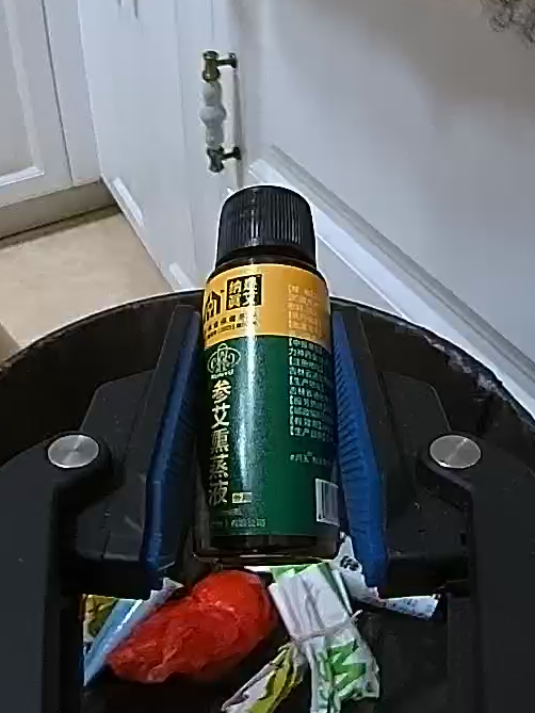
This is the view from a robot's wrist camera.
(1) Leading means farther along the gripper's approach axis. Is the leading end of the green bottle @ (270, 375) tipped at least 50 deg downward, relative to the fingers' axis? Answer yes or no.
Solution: no
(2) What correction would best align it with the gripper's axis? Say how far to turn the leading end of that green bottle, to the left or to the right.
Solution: turn it left by 1 deg
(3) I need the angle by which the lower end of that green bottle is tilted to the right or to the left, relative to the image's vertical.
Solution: left by 1 deg
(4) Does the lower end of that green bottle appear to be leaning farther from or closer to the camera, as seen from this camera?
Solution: closer
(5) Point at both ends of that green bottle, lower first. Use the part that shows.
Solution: (266, 563) and (273, 185)
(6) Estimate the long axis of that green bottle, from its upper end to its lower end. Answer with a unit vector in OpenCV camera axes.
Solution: [-0.02, 0.91, -0.42]
